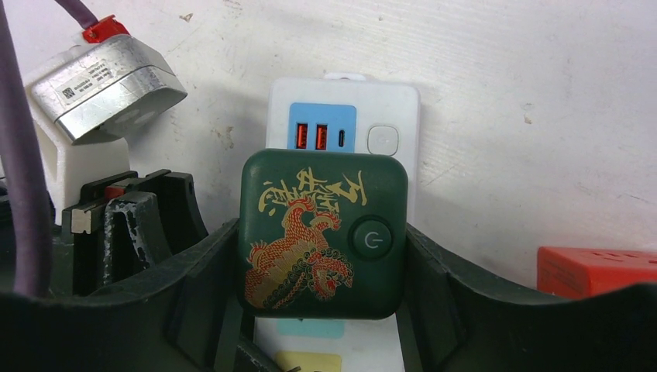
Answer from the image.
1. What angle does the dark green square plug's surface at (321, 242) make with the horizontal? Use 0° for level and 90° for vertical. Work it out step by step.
Normal (right, down, forward): [0.05, 0.05, -1.00]
Up: [-0.27, -0.03, -0.96]
Result: 20°
